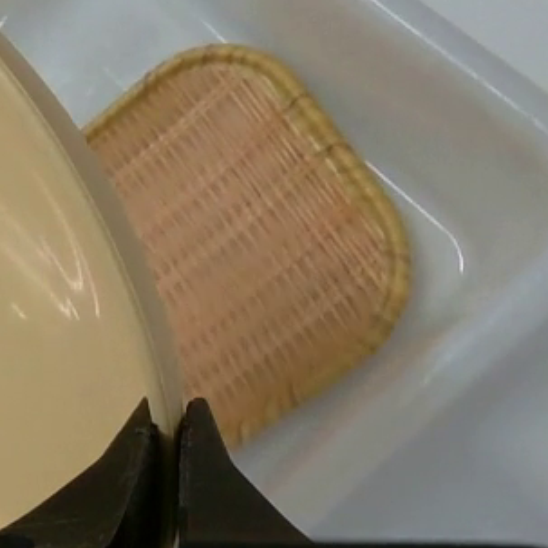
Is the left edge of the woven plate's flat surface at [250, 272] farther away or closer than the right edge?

farther away

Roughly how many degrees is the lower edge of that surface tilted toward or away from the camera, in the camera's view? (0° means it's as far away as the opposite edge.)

6° toward

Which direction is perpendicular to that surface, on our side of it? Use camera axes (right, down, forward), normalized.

(-0.26, -0.10, -0.96)

